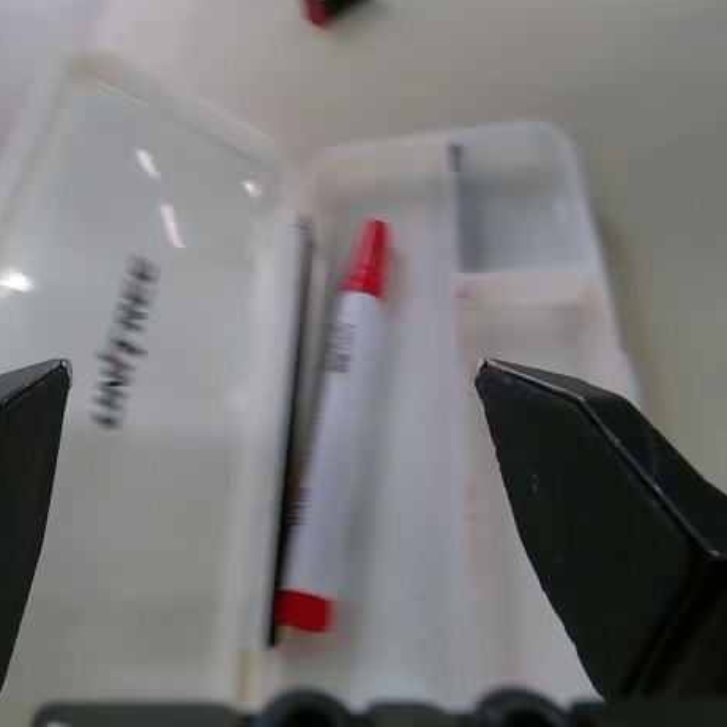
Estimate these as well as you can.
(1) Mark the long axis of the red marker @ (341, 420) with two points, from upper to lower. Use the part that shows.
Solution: (376, 219) and (304, 630)
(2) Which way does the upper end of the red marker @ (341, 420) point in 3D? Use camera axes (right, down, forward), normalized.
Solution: [0.14, -0.87, 0.48]
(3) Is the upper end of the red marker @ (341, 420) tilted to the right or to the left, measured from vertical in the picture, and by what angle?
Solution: 10° right.
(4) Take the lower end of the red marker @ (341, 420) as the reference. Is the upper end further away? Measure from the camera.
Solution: Yes.
